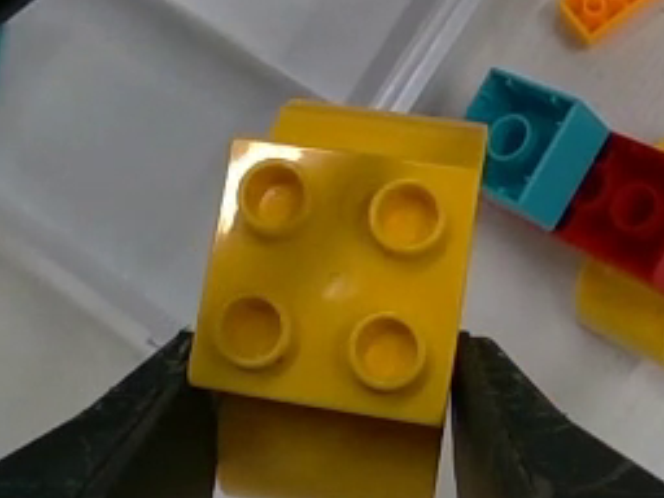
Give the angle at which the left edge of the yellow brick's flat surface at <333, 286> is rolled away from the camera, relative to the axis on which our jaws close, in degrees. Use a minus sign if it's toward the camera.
4
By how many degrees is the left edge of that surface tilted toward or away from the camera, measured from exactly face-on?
6 degrees away from the camera.
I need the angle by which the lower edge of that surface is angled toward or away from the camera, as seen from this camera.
3 degrees toward the camera.
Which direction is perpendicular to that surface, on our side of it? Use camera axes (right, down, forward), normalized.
x=-0.11, y=-0.09, z=-0.99
